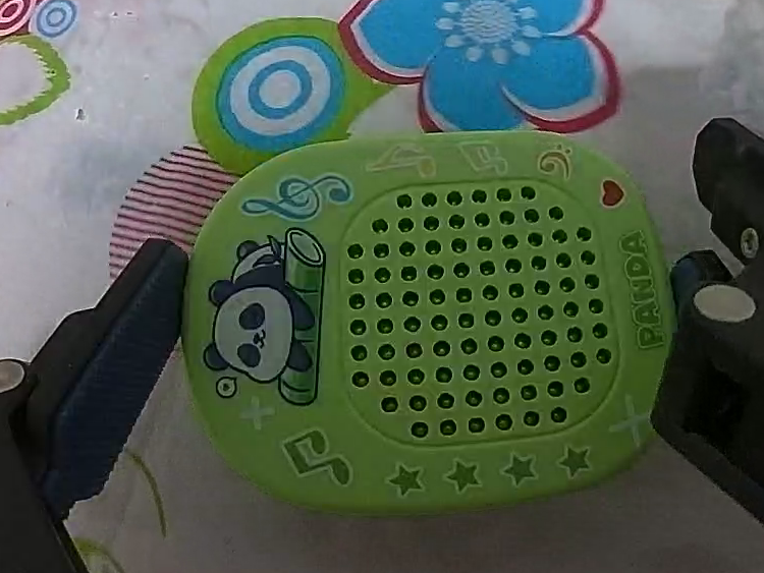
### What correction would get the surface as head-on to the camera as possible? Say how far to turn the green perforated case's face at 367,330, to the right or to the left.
turn it 4° right

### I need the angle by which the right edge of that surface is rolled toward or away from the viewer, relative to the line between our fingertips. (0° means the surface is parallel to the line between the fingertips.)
1° away

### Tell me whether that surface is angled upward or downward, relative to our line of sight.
up

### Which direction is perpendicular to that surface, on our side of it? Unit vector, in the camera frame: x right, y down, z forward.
[-0.04, -0.24, -0.97]

